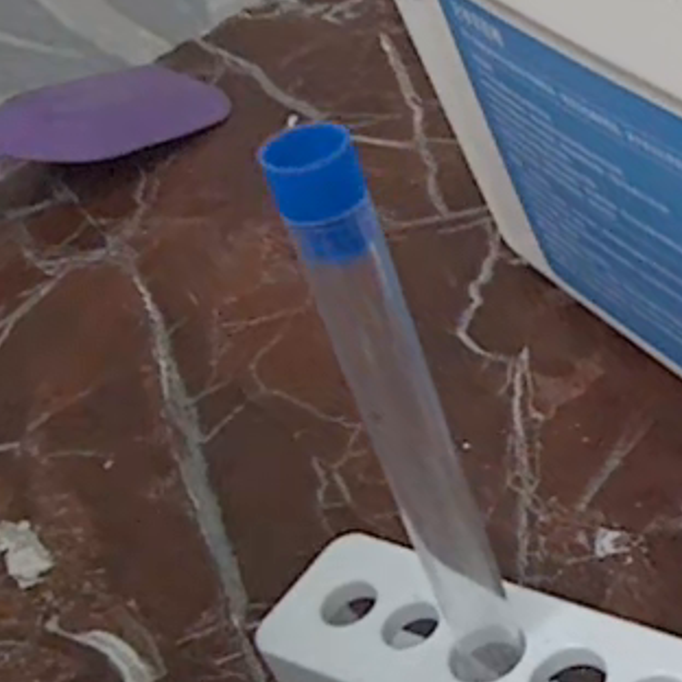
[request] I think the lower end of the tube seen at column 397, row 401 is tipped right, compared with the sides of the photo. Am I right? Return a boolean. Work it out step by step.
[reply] Ends: lower column 495, row 658; upper column 293, row 128
Result: True
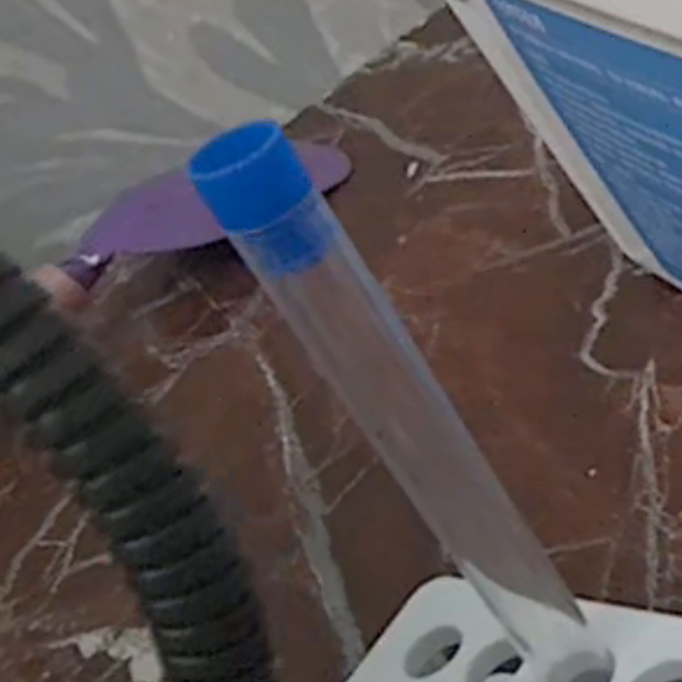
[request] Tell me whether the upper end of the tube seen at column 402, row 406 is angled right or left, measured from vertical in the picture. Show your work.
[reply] Ends: upper column 222, row 134; lower column 567, row 655
Result: Left
